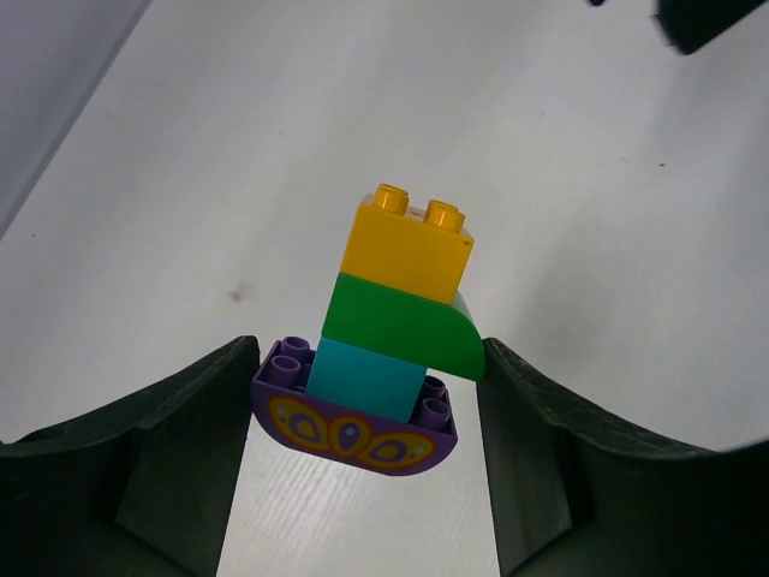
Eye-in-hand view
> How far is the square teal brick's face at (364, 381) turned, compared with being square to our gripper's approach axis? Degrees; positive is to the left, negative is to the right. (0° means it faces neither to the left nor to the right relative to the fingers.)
4
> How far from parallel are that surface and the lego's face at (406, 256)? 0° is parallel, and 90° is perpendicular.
3 degrees.
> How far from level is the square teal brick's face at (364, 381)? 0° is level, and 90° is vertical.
33 degrees.
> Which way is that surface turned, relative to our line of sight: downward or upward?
Downward.
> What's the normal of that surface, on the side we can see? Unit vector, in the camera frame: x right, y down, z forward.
[-0.06, 0.31, -0.95]
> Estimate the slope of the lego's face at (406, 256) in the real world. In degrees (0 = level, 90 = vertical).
31 degrees.
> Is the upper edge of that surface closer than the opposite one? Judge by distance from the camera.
Yes.
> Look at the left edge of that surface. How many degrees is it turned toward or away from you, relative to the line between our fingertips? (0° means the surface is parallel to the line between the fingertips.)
Away from me by 2 degrees.
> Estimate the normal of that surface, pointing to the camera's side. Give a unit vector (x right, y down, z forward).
[-0.04, 0.27, -0.96]
